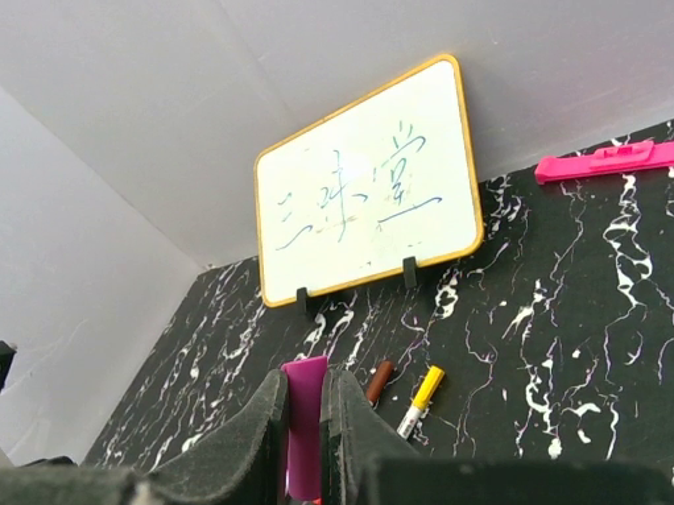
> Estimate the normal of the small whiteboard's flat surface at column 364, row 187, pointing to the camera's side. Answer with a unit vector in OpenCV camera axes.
[-0.63, -0.20, -0.75]
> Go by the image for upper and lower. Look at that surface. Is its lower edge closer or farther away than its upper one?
closer
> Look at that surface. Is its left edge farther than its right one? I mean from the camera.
yes
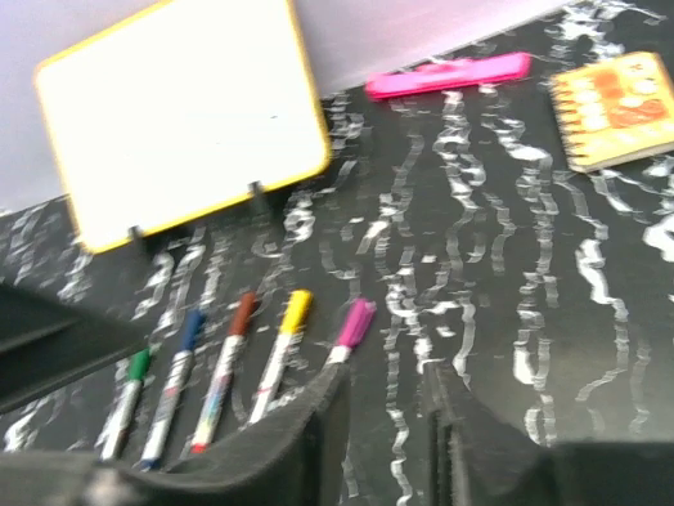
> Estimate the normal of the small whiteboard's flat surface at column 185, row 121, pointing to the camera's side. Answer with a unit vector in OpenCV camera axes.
[-0.39, -0.04, -0.92]
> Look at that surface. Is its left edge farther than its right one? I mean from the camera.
yes
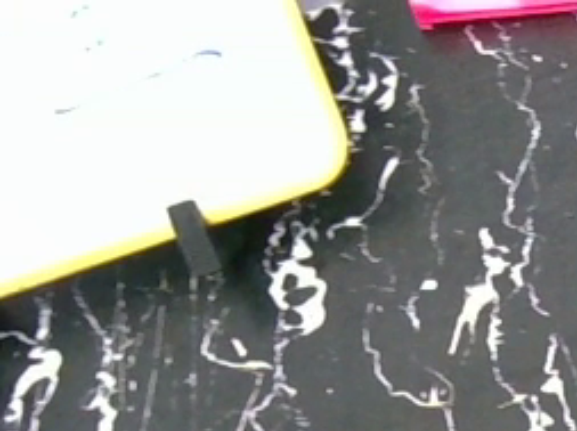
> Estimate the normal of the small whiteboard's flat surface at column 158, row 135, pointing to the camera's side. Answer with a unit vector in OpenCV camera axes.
[-0.39, -0.16, -0.91]
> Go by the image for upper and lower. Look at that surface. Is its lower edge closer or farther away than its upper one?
closer
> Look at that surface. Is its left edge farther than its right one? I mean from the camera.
yes
